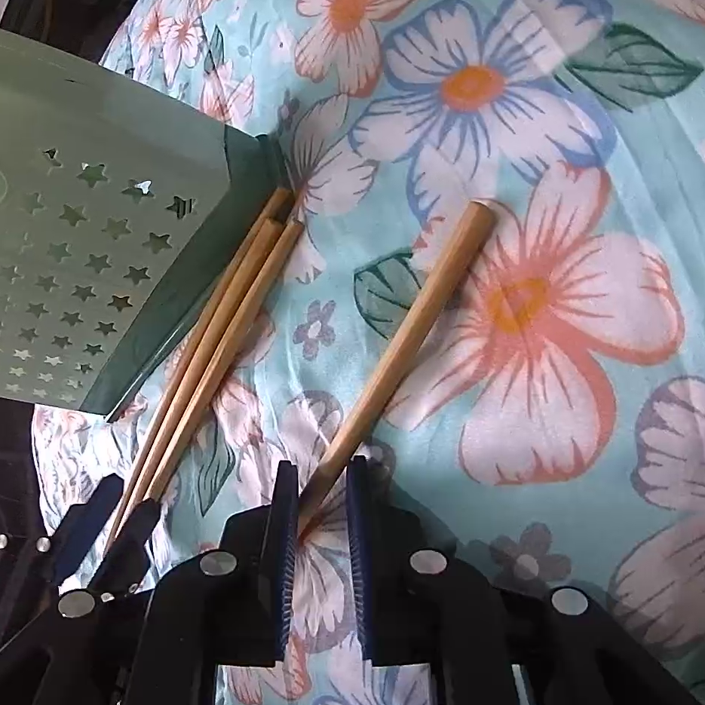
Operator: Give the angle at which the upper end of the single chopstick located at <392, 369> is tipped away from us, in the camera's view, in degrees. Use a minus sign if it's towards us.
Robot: -19
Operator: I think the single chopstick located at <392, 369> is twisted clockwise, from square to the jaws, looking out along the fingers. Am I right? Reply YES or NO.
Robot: YES
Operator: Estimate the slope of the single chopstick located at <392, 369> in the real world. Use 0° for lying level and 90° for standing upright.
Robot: 1°
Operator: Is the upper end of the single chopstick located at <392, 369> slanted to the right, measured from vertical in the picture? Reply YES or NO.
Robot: YES
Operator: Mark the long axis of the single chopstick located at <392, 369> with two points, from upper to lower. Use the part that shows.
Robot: <487, 205> and <290, 529>
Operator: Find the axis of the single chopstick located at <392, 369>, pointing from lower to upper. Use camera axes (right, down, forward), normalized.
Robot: x=0.48, y=-0.83, z=-0.28
